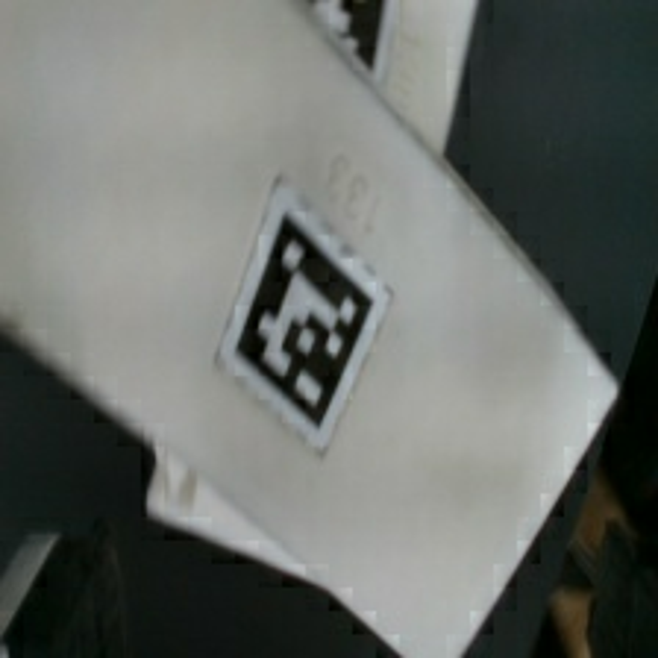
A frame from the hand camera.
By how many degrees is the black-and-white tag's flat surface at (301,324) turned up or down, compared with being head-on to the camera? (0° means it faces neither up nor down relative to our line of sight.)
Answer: 26 degrees down
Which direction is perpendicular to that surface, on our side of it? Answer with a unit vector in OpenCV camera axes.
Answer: x=0.02, y=0.44, z=-0.90
